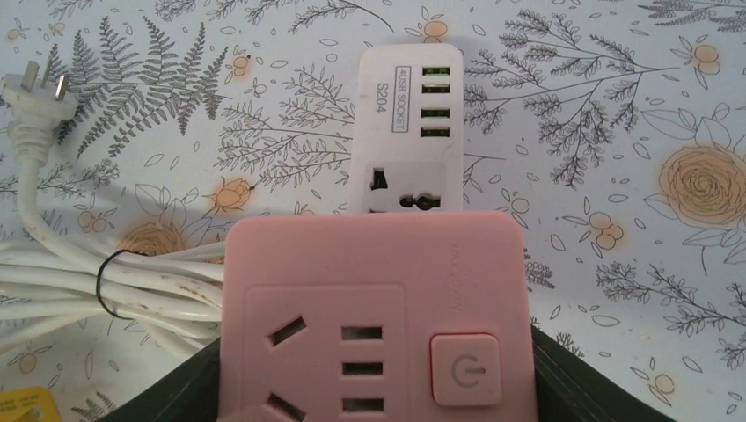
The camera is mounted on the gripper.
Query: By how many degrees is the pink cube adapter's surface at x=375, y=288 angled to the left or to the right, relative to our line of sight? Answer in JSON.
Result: {"direction": "left", "degrees": 2}
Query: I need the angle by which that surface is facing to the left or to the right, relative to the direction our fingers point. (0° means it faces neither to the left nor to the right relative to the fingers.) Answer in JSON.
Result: {"direction": "none", "degrees": 0}
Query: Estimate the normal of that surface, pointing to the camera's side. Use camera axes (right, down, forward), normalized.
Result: x=-0.04, y=-0.16, z=-0.99
